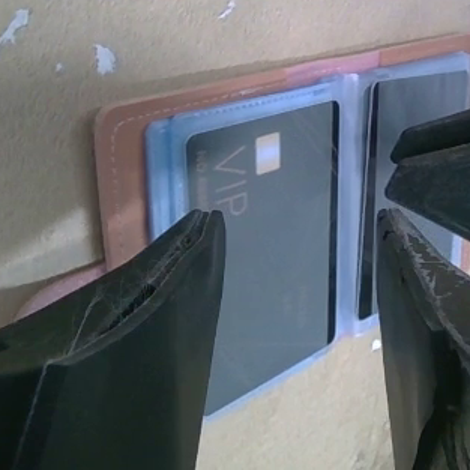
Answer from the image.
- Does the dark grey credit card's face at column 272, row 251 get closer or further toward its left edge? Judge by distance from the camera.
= closer
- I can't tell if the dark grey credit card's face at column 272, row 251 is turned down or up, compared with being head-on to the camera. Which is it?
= down
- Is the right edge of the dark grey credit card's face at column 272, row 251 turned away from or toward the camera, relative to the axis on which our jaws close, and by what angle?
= 44° away
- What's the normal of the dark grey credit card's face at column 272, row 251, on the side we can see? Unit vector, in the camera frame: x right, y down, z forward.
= x=0.59, y=0.33, z=-0.74
